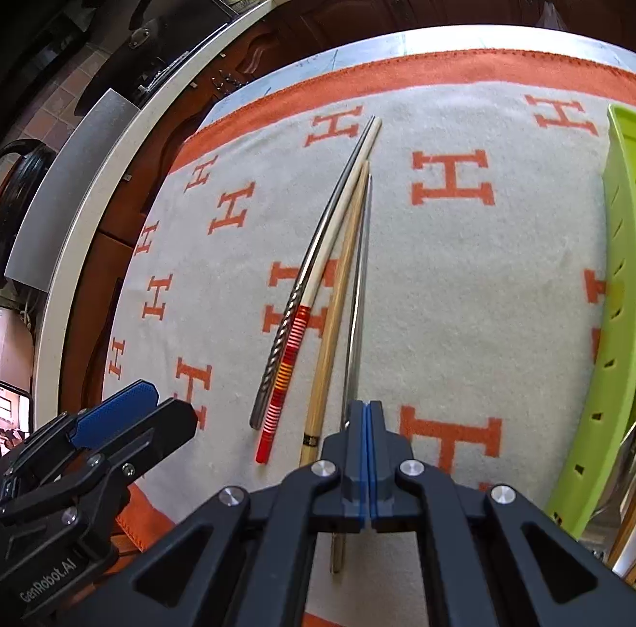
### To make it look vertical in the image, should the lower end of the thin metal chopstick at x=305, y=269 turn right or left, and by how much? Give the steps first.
Ends: lower x=253, y=429; upper x=373, y=116
Result: Turn it right by 21 degrees.

